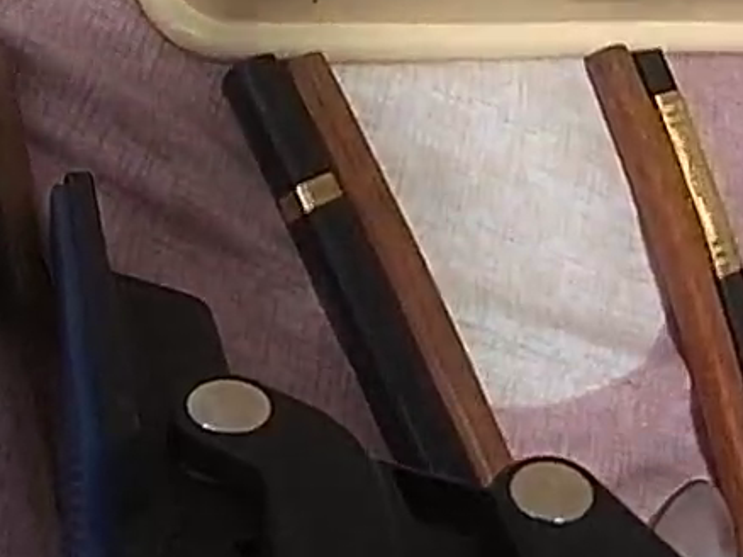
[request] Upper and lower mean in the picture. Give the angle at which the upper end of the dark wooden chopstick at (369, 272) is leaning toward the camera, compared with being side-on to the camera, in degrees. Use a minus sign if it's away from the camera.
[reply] -4
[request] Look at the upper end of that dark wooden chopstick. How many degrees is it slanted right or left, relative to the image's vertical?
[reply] Left by 24°.
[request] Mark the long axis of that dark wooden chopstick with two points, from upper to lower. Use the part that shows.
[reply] (266, 50) and (464, 495)
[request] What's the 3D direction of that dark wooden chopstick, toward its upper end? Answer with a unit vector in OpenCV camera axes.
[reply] x=-0.42, y=-0.91, z=0.06
